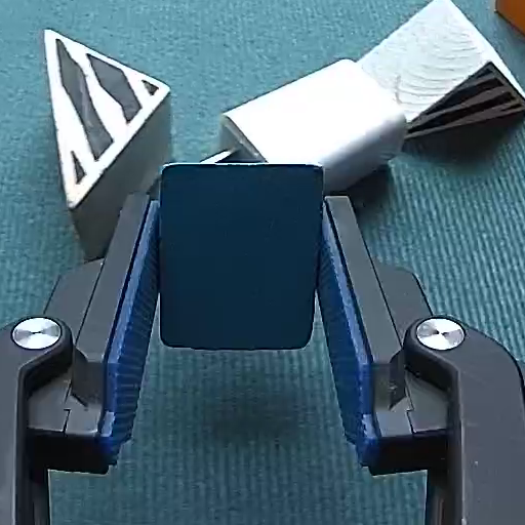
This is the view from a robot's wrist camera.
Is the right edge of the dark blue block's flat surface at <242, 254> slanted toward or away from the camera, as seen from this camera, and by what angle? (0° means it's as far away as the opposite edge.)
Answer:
3 deg away.
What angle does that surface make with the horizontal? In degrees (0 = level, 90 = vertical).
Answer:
50 deg.
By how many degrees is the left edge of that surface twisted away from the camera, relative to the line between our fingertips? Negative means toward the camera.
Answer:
-1
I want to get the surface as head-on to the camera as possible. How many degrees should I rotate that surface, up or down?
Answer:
Turn it 24 deg up.
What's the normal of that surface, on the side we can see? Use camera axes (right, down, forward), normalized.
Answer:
x=0.08, y=0.41, z=-0.91
